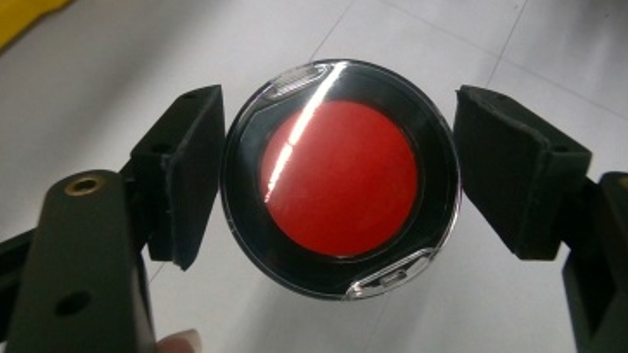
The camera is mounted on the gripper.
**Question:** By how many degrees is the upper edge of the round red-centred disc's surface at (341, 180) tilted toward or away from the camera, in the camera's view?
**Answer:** 7 deg away from the camera

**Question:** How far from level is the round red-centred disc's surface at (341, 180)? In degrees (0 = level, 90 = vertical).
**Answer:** 11 deg

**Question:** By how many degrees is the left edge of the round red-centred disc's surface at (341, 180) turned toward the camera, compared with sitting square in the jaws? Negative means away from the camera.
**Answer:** 2

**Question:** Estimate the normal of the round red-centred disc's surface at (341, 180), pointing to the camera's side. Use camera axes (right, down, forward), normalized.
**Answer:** [0.04, -0.13, -0.99]

